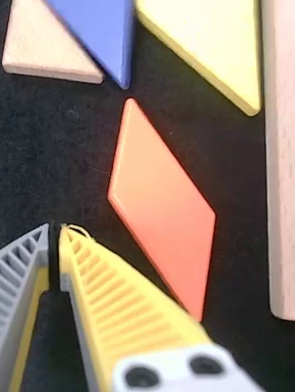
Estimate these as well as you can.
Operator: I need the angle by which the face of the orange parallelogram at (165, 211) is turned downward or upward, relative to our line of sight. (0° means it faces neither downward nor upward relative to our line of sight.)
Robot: upward by 3°
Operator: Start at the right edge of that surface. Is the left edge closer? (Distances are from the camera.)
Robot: yes
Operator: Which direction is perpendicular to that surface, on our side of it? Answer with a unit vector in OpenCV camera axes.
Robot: (0.29, -0.08, -0.95)
